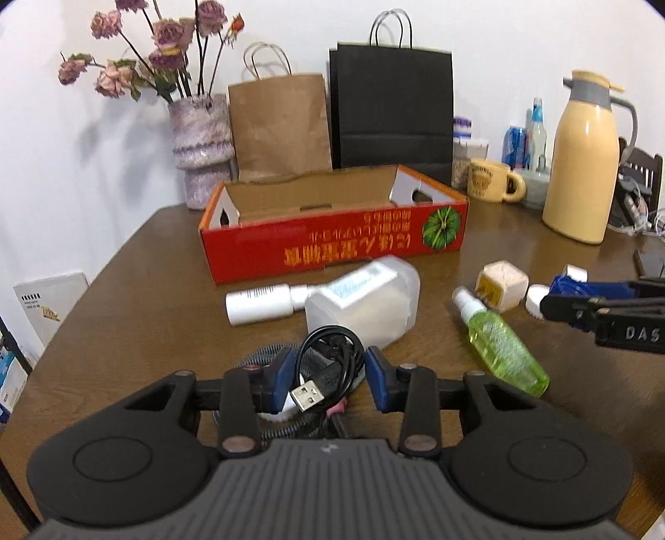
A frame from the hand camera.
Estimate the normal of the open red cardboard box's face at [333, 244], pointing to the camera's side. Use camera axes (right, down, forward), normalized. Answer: [0.23, 0.53, -0.82]
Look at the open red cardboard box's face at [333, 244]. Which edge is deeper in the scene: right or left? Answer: right
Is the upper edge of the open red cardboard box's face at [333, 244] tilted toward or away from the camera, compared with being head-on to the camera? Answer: toward
